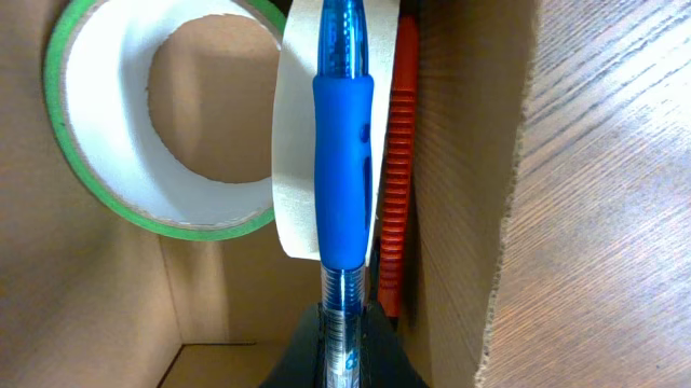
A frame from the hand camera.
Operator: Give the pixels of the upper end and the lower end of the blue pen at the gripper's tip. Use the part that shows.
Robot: <345, 0> and <344, 387>
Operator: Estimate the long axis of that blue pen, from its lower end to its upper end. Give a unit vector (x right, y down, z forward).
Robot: x=0.00, y=-0.96, z=-0.28
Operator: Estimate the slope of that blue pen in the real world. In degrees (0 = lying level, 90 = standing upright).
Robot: 2°
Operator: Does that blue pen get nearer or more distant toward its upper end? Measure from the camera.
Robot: Nearer
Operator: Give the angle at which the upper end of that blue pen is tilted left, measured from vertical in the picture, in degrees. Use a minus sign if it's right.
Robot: 0
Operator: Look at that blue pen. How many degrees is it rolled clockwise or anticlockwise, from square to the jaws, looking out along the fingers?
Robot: 0°
